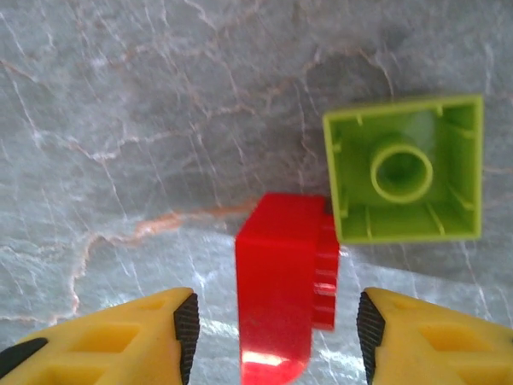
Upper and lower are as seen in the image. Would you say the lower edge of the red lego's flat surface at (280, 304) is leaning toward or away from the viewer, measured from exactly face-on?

Away from the viewer.

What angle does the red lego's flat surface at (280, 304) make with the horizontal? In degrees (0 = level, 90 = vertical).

2°.

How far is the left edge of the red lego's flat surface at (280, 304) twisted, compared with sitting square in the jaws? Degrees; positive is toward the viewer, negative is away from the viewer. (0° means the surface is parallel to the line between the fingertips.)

-12

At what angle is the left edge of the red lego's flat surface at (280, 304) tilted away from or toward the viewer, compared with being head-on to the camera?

Away from the viewer by 14°.

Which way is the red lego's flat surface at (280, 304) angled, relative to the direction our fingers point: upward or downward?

Upward.

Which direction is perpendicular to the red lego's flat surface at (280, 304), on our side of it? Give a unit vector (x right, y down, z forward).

x=-0.26, y=0.31, z=-0.91

